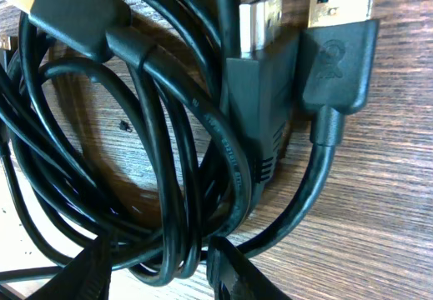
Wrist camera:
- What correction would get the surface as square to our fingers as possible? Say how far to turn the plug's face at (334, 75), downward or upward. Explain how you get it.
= Normal (right, down, forward): x=-0.41, y=0.35, z=-0.84
Fingers: x=-0.17, y=-0.42, z=0.89
Result: 0 degrees
